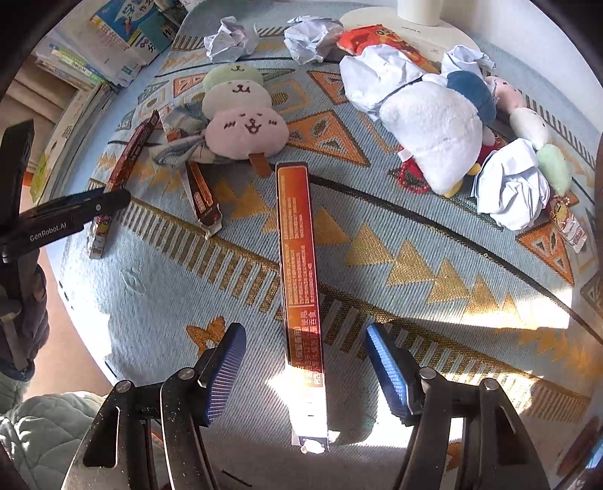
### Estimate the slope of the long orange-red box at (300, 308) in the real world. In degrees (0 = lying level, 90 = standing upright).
0 degrees

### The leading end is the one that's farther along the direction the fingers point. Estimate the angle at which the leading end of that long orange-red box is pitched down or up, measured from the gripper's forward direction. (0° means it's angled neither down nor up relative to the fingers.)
68 degrees up

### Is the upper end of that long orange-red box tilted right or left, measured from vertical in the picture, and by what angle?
5 degrees left

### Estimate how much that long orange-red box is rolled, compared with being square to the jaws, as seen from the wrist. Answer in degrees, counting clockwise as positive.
-5

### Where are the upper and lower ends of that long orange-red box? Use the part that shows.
(289, 162) and (312, 453)

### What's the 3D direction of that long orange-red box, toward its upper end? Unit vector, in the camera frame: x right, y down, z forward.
(-0.08, -0.97, 0.21)

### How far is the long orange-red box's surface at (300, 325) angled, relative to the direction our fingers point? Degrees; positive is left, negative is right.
10

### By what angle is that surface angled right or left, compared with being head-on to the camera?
10 degrees left

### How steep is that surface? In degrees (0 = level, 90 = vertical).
3 degrees

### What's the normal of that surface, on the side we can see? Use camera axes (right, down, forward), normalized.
(-0.16, -0.20, -0.97)

